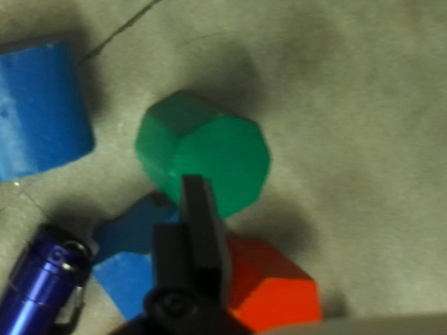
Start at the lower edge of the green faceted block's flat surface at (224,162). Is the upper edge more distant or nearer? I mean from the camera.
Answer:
nearer
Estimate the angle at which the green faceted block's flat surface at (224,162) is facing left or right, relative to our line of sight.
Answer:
right by 25 degrees
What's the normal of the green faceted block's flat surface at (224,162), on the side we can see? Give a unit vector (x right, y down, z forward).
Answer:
[0.41, 0.26, -0.87]
